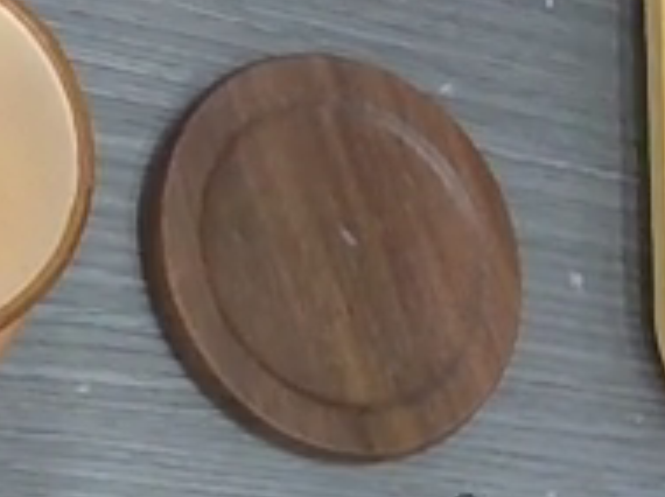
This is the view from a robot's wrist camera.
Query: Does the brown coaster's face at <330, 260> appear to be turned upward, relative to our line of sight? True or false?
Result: true
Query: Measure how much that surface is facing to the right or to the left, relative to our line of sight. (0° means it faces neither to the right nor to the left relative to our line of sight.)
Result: to the right by 32°
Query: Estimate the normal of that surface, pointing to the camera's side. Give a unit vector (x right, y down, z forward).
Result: (0.51, -0.28, -0.81)
